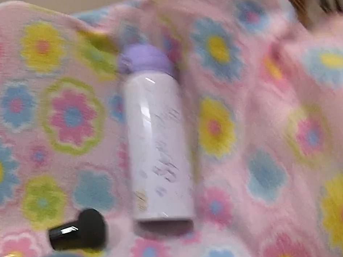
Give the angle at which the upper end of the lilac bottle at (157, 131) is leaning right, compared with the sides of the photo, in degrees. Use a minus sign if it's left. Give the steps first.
Ends: upper (144, 43); lower (162, 221)
Result: -6

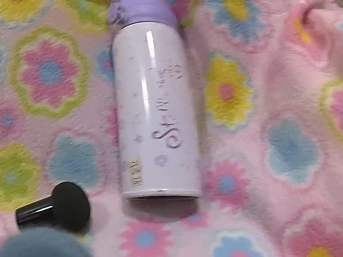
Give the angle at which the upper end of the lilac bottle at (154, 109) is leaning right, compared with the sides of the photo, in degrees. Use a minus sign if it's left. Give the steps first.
Ends: upper (142, 22); lower (160, 199)
Result: -6

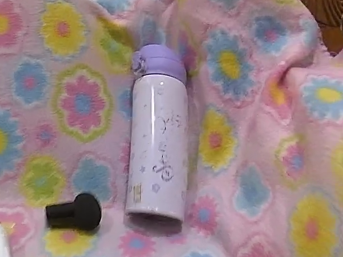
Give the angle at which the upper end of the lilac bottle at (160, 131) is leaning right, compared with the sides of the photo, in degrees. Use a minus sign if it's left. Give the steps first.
Ends: upper (157, 44); lower (154, 217)
Result: 1

